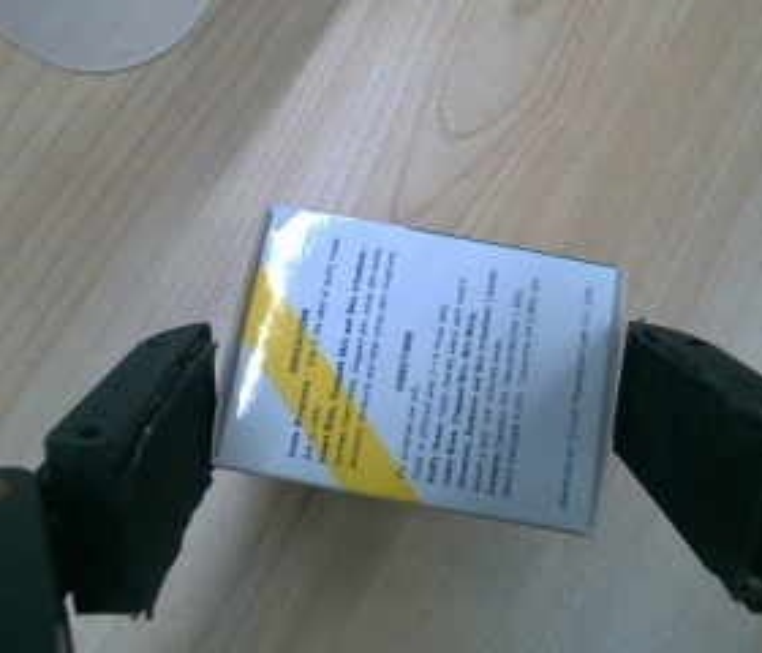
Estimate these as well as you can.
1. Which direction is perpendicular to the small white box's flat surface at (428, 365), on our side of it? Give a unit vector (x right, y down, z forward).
(0.05, -0.14, -0.99)
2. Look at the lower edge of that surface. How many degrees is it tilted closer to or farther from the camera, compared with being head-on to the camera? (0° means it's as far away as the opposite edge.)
4 degrees closer to the camera
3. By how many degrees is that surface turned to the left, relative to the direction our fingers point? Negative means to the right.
-1
